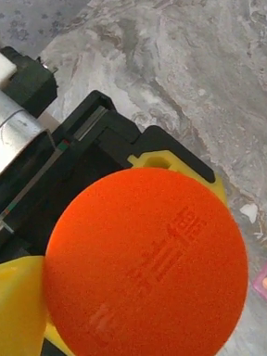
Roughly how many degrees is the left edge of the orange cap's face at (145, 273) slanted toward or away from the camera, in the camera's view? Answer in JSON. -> {"direction": "toward", "degrees": 2}
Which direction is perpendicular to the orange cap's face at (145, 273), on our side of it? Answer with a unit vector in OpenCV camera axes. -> x=0.00, y=-0.20, z=-0.98
